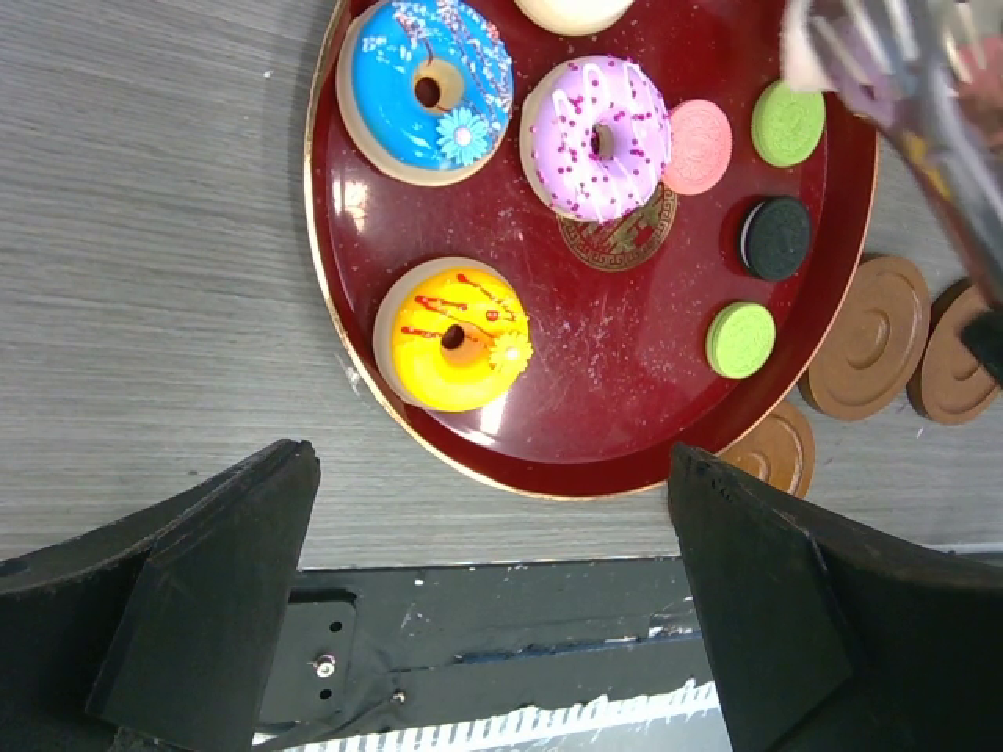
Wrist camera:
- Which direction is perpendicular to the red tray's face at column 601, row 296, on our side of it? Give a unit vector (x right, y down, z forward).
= x=0.38, y=0.27, z=-0.88
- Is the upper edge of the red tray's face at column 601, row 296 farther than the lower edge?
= no
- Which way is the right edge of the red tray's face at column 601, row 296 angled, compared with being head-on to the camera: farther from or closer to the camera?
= farther
